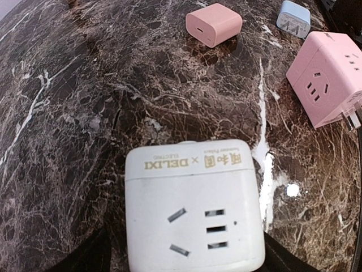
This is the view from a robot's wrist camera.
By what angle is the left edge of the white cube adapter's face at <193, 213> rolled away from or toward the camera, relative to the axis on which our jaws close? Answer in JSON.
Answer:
{"direction": "away", "degrees": 1}
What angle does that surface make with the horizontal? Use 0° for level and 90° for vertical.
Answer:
1°
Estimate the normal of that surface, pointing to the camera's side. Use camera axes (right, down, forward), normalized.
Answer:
x=-0.02, y=-0.37, z=-0.93
